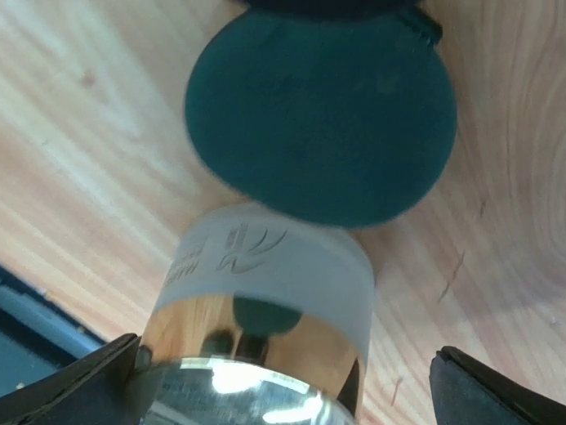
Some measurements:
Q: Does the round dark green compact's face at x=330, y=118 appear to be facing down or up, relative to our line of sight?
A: down
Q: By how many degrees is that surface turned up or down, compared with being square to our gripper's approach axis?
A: down by 1°
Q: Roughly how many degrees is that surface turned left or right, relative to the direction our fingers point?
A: left by 4°
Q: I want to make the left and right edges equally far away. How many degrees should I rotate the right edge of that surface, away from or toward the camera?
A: turn it away from the camera by 1°
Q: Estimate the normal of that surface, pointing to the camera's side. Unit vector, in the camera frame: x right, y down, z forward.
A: (-0.07, 0.68, -0.73)
